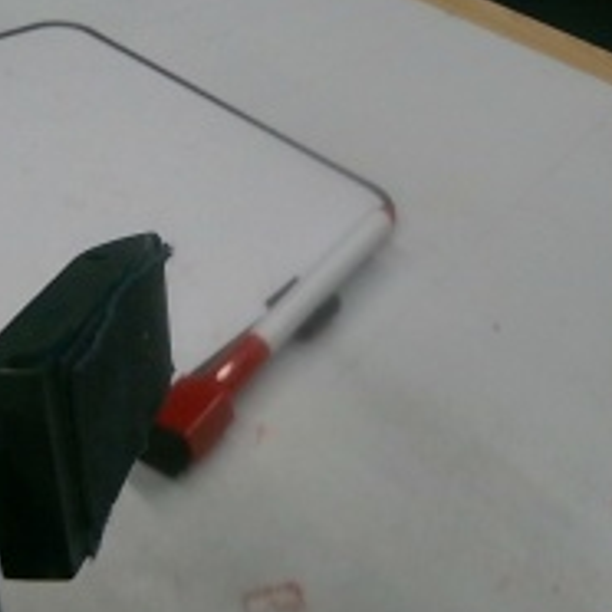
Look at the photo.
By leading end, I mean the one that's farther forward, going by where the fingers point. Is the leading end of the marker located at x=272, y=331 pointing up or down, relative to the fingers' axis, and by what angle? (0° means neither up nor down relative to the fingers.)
Up by 15°
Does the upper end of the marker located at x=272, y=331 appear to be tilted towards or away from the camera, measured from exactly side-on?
Away
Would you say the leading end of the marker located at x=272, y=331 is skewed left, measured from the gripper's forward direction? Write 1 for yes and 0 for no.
0
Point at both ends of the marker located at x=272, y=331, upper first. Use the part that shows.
x=391, y=210 and x=144, y=460
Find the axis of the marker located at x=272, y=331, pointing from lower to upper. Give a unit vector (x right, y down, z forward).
(0.50, -0.52, 0.69)
